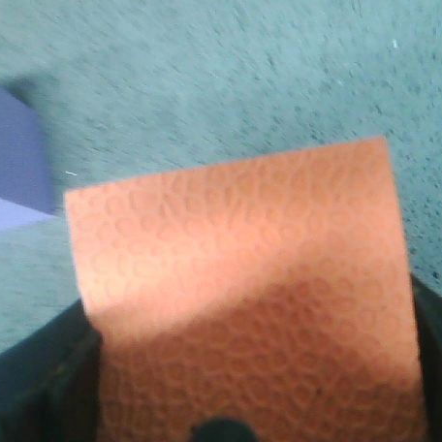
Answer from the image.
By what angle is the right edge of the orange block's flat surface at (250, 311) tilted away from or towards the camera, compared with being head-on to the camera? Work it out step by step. Normal (right, down, forward): [-0.07, 0.00, -1.00]
Result: 0 degrees
